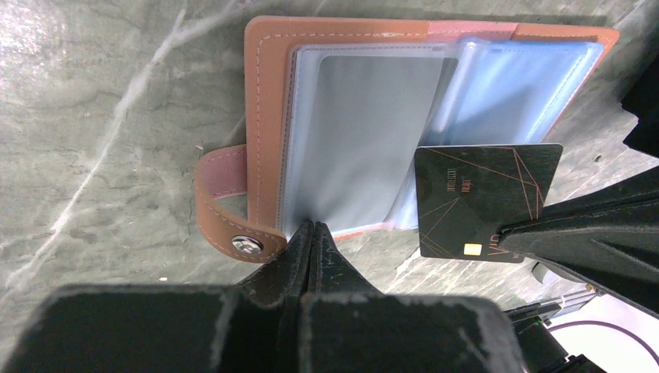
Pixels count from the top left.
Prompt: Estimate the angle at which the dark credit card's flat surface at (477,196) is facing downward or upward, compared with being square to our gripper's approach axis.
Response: Upward by 8°.

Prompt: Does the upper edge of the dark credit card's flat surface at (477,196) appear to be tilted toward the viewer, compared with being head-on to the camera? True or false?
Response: True.

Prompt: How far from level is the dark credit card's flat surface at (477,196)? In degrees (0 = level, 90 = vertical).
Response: 32°.

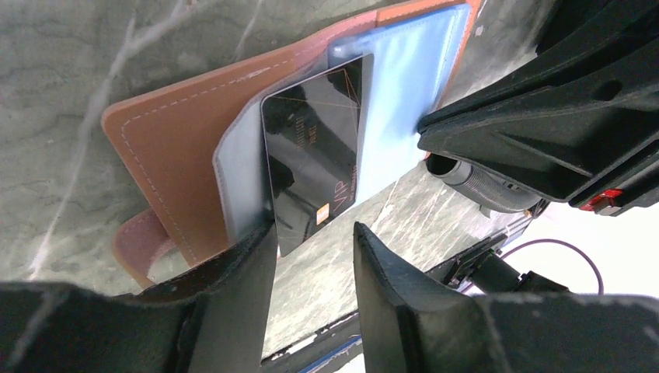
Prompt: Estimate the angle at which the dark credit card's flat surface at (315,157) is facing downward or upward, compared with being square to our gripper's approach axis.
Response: Upward by 8°.

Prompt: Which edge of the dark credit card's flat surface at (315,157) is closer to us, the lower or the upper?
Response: The upper edge.

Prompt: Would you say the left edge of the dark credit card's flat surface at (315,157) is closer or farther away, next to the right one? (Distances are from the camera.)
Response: Closer.

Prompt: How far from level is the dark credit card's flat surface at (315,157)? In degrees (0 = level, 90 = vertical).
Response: 3°.

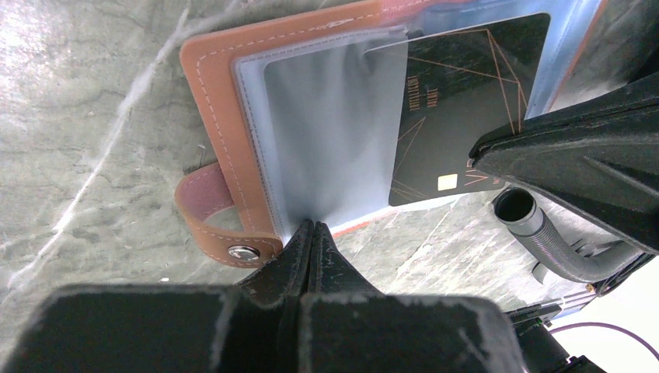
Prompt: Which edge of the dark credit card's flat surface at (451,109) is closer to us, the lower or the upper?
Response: The upper edge.

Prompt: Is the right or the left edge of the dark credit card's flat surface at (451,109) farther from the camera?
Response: The right edge.

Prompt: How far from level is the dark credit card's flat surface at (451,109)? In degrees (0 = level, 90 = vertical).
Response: 14°.

